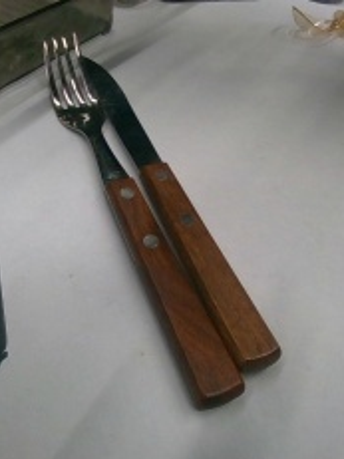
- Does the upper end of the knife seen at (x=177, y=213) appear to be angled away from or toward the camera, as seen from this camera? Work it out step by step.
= Ends: upper (x=88, y=55); lower (x=263, y=367)
Axis, lower to upper (right, down, forward): [-0.37, -0.70, 0.61]
Result: Away from the camera
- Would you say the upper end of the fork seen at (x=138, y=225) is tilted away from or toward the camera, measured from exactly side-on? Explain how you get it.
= Ends: upper (x=46, y=40); lower (x=227, y=401)
Axis, lower to upper (right, down, forward): [-0.39, -0.69, 0.61]
Result: Away from the camera
